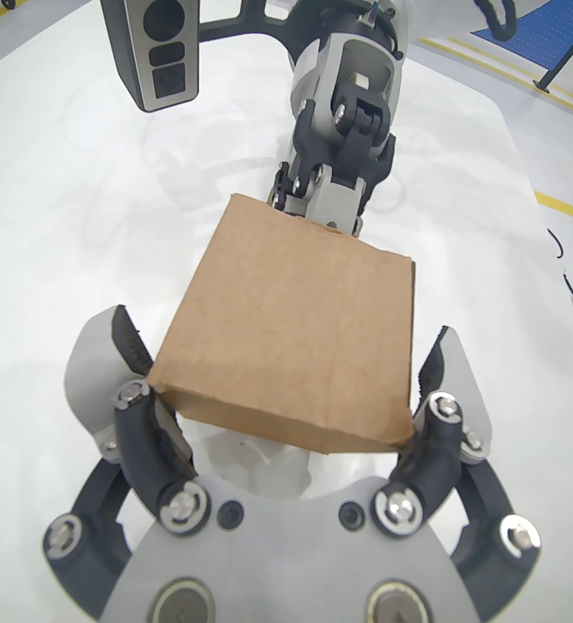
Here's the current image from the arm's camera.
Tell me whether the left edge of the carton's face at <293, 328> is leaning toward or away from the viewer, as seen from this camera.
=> toward
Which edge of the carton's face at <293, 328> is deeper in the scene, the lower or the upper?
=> upper
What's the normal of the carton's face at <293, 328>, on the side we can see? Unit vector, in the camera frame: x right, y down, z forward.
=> (0.19, -0.45, -0.87)
